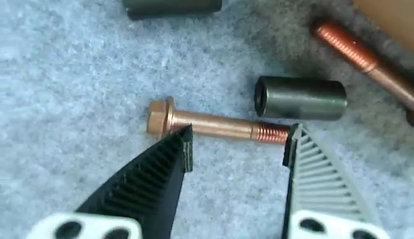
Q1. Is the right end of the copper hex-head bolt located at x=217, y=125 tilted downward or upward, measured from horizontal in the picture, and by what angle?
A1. down by 9 deg

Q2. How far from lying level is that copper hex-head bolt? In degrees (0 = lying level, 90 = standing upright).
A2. 1 deg

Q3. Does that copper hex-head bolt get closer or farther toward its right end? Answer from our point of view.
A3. farther

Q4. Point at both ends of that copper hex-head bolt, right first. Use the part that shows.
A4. x=288, y=137 and x=148, y=114

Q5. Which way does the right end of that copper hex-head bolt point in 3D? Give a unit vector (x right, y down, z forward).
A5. x=0.98, y=0.16, z=0.13

